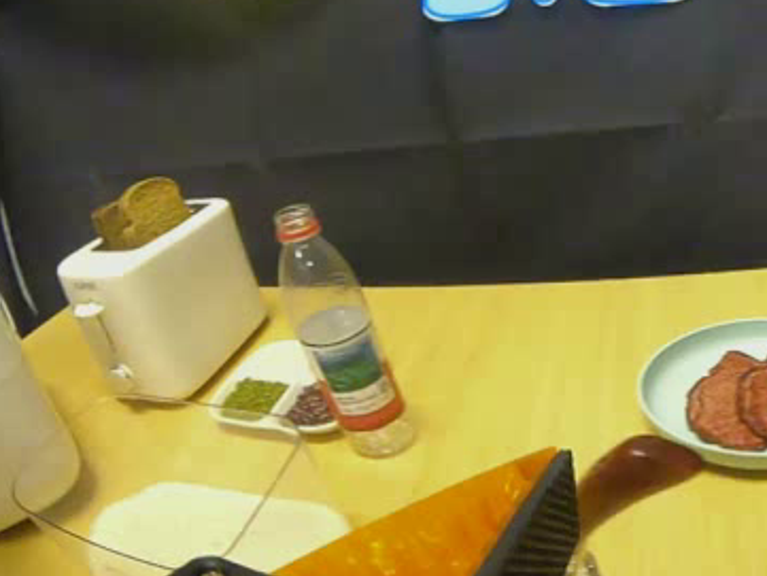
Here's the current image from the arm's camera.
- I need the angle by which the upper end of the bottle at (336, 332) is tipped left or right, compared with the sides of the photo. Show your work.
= Ends: upper (295, 204); lower (391, 455)
Result: 21 degrees left
